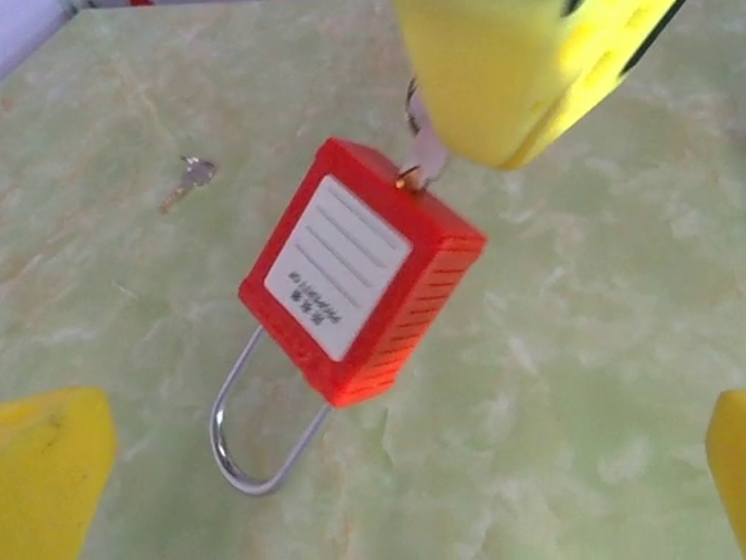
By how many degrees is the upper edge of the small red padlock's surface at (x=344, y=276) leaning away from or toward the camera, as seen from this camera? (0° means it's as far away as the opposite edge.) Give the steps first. Normal (right, down, forward): (-0.56, -0.01, -0.83)
Result: 1° away from the camera
